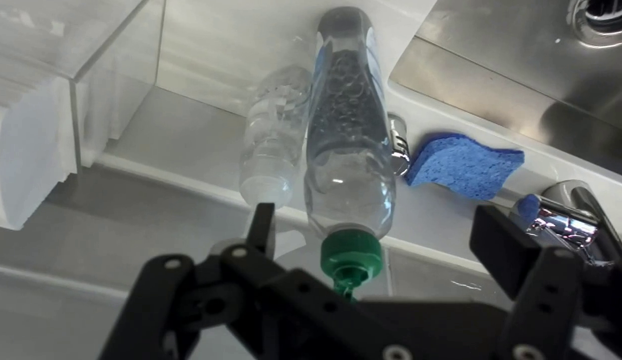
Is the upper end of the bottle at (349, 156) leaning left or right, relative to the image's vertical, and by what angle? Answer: 3° left
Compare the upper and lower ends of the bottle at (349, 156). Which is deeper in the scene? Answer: the upper end
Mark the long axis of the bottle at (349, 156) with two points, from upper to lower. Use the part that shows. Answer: (342, 7) and (355, 298)
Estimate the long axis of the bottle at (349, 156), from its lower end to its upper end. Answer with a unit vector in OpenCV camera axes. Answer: [0.02, -0.86, 0.51]
